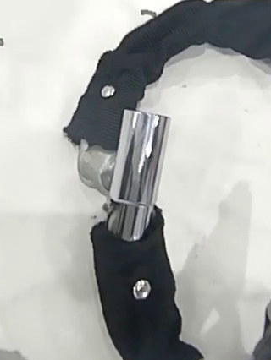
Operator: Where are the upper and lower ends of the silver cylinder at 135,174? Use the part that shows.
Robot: 144,111 and 126,240
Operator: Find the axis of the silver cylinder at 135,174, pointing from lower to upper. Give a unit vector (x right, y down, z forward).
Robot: [0.14, -0.99, -0.07]
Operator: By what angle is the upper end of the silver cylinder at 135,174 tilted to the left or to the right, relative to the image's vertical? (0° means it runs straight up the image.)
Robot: Right by 8 degrees
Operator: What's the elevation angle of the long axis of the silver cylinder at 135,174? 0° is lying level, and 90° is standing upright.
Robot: 14 degrees
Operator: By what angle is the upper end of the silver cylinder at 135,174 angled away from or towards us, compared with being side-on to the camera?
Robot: Towards by 3 degrees
